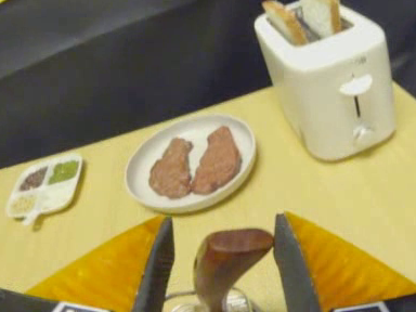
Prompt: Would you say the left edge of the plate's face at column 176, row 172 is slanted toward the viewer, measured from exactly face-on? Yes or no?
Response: No.

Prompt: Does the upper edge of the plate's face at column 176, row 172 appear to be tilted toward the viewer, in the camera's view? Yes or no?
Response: No.

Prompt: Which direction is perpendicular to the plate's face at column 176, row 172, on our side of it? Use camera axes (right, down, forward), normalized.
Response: x=-0.37, y=-0.68, z=-0.64

